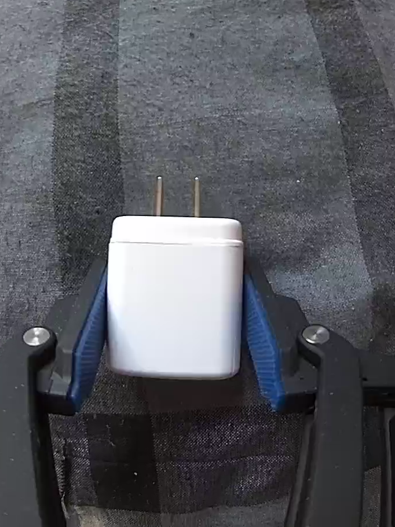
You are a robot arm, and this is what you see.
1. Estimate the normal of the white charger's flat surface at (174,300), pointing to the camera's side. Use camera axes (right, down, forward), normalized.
(0.02, -0.01, -1.00)
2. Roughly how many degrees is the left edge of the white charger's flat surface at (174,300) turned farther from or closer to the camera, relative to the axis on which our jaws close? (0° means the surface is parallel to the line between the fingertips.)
Farther from the camera by 2 deg.
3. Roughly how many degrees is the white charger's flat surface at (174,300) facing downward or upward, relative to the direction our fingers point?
Upward by 30 deg.
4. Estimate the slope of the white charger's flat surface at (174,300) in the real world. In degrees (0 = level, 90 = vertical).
2 deg.
